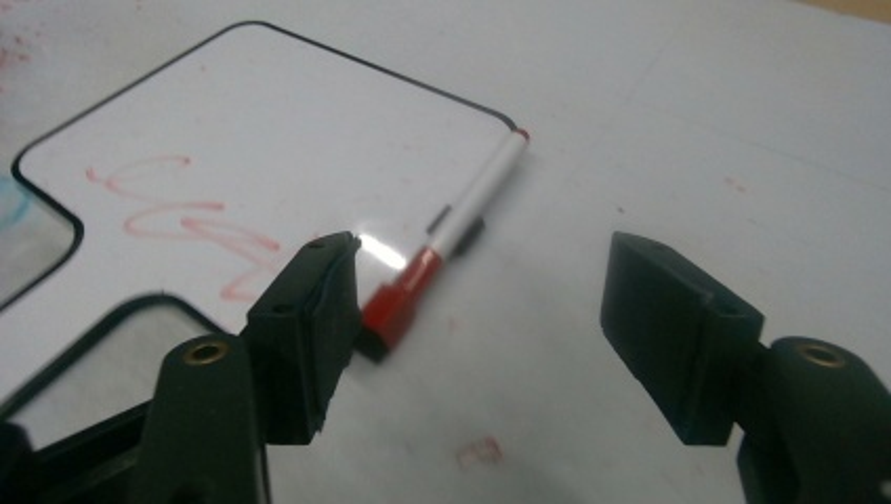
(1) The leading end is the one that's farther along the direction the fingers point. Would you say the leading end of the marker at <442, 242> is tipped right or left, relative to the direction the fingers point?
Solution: Right
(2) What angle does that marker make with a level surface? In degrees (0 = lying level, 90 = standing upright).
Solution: 0°
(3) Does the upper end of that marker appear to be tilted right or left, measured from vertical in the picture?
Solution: Right
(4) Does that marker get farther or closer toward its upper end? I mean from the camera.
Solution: Farther
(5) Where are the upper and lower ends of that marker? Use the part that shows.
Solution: <524, 131> and <360, 352>
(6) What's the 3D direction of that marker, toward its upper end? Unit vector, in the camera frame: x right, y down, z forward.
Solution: x=0.51, y=-0.71, z=0.49
